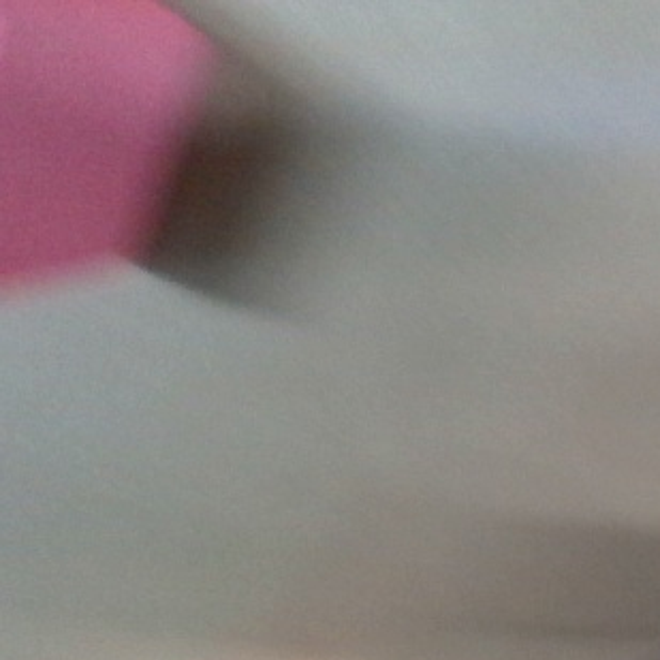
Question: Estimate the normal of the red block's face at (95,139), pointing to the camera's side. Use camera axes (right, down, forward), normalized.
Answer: x=0.87, y=0.43, z=-0.25

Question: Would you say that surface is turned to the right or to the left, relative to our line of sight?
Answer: right

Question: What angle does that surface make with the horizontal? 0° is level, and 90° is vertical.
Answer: 88°

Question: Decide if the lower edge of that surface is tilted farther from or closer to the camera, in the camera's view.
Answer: farther

